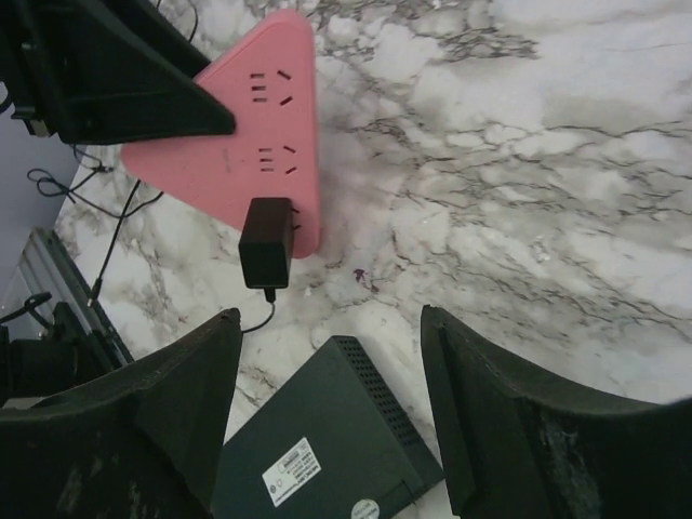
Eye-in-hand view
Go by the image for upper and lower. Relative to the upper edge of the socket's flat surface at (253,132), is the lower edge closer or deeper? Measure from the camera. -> Deeper
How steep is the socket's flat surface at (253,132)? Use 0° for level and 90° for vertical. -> 60°
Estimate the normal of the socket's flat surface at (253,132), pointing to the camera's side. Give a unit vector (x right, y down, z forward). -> (0.03, 0.60, -0.80)
